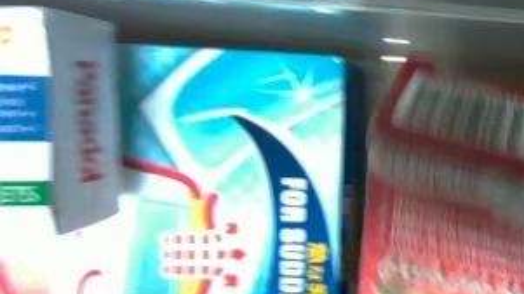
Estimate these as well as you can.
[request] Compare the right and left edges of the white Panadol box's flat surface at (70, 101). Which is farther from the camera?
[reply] the right edge
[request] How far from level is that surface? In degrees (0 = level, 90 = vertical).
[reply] 89°
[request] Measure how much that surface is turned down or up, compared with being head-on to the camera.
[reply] 3° up
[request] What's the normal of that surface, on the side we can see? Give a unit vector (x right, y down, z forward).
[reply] (0.94, -0.01, -0.34)
